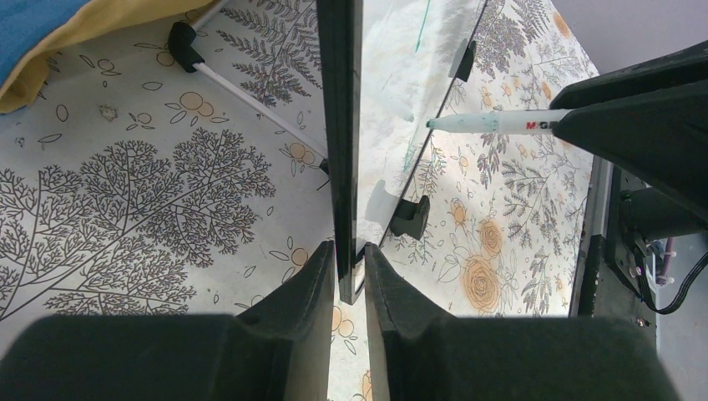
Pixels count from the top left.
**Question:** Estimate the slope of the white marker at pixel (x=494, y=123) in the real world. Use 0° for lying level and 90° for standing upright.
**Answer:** 55 degrees.

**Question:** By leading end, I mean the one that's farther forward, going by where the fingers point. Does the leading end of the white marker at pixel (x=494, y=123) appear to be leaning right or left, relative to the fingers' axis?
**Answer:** Left.

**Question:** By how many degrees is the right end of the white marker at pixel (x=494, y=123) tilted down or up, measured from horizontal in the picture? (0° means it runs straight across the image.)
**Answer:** 1 degree up.

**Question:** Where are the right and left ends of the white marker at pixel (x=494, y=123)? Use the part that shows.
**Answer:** (x=570, y=121) and (x=427, y=124)

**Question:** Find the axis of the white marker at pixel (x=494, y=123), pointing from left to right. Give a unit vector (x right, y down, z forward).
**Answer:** x=0.89, y=0.07, z=-0.45

